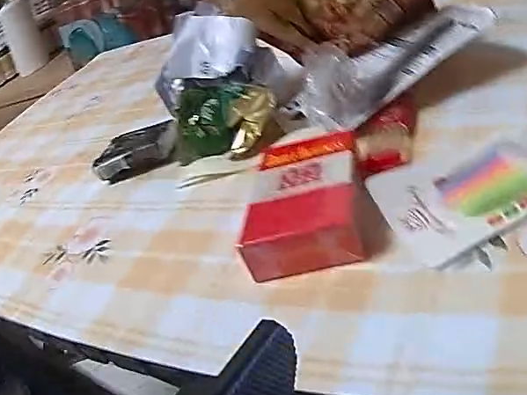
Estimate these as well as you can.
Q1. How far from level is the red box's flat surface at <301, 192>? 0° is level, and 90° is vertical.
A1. 1 degree.

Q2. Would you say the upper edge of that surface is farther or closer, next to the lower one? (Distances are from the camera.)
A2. Farther.

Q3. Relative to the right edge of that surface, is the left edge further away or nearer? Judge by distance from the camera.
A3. Further away.

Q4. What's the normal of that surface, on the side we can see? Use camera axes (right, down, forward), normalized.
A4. x=-0.35, y=-0.79, z=-0.50

